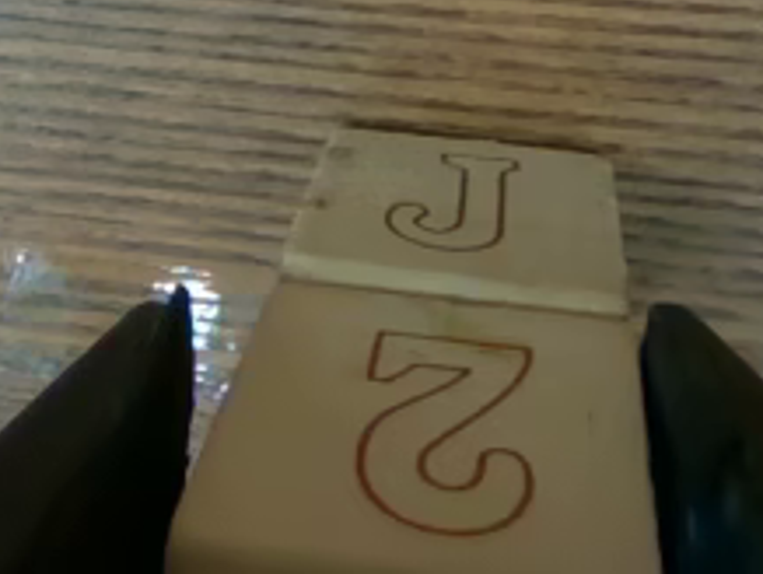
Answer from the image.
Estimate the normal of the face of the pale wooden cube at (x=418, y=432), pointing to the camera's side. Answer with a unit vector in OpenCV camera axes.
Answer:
x=0.05, y=-0.83, z=-0.55
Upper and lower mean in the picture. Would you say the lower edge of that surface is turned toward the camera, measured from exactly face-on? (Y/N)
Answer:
Y
